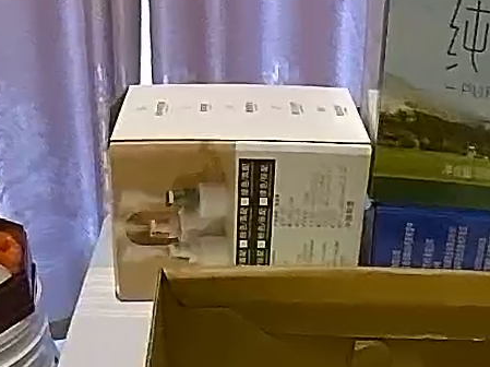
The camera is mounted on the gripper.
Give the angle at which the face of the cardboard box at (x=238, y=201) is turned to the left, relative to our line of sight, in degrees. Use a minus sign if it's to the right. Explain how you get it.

Normal (right, down, forward): x=0.02, y=0.36, z=-0.93
Result: -1

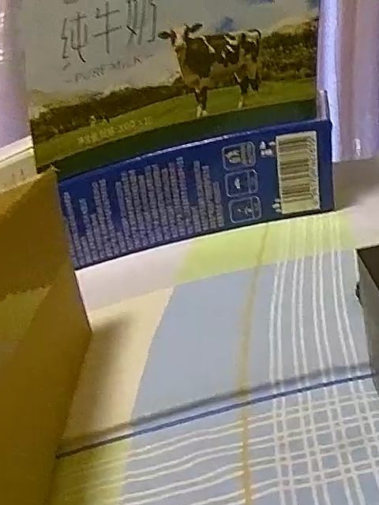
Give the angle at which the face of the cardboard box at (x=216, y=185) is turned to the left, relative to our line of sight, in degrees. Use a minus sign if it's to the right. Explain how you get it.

Normal (right, down, forward): x=-0.14, y=0.36, z=-0.92
Result: 7

